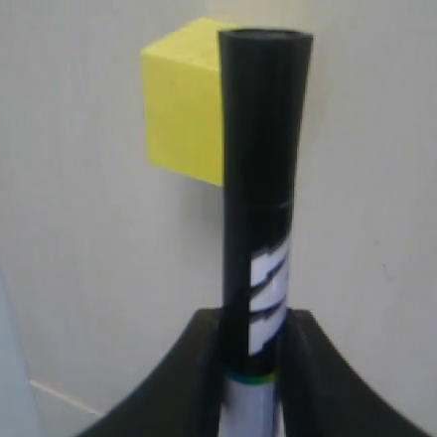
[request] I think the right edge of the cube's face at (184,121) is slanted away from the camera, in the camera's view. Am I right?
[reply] no
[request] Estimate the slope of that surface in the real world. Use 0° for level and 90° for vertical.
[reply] 2 degrees
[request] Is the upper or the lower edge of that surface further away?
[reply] lower
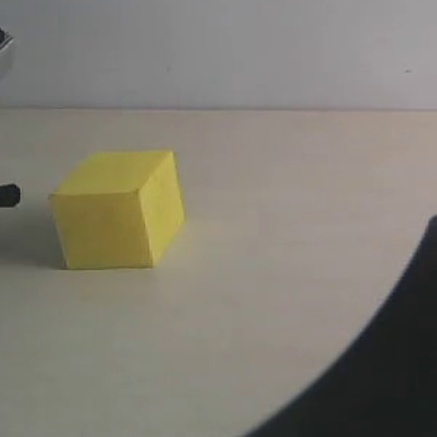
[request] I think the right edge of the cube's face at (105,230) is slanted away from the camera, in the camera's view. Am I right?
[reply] no
